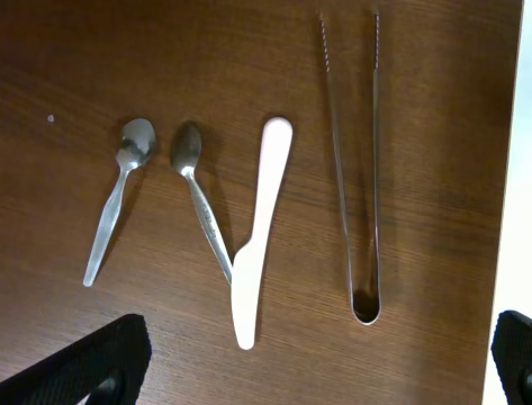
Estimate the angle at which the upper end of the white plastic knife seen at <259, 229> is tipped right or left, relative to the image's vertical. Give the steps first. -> Ends: upper <283, 118>; lower <234, 348>
Result: Right by 12 degrees.
